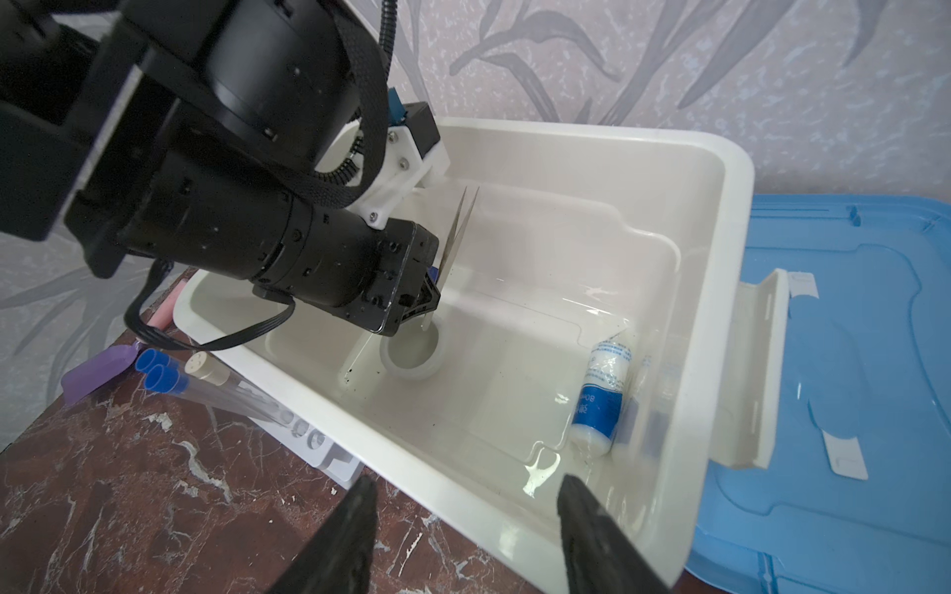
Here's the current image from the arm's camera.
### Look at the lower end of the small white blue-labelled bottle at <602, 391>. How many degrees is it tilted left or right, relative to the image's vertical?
14 degrees left.

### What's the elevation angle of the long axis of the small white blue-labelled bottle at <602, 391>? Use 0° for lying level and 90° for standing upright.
0 degrees.

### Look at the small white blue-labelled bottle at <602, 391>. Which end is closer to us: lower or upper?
Lower.

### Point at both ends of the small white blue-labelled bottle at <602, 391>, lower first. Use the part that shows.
<586, 455> and <617, 330>

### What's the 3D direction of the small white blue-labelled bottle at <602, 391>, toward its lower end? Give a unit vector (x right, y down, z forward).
[-0.40, 0.80, -0.44]

